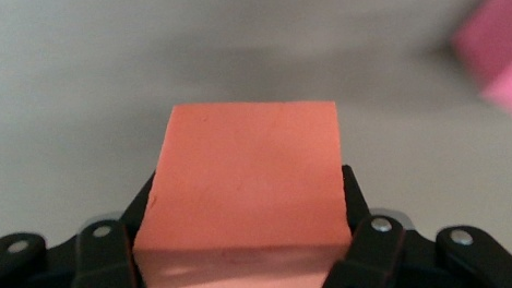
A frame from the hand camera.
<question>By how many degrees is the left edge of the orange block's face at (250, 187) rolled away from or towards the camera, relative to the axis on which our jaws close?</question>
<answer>0°</answer>
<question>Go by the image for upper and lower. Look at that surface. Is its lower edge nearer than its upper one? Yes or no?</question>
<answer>Yes</answer>
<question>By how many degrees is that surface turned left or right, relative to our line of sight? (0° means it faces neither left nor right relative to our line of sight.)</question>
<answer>4° left</answer>
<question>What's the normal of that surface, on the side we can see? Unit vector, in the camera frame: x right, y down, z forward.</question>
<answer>[-0.04, -0.70, -0.72]</answer>
